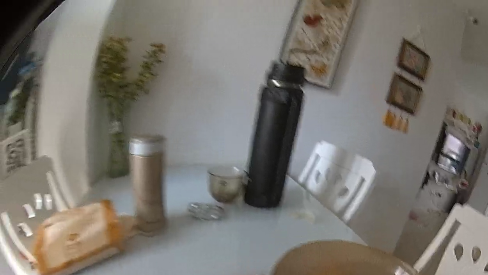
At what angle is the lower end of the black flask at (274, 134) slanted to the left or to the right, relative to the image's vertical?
left by 11°
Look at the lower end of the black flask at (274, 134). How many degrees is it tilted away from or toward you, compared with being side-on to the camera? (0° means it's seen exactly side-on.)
away by 5°
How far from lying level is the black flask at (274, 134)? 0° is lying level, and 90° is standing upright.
89°
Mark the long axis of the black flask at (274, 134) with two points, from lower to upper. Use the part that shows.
(261, 207) and (290, 63)
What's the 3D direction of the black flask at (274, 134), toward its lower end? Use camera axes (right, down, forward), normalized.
(-0.12, 0.99, 0.10)
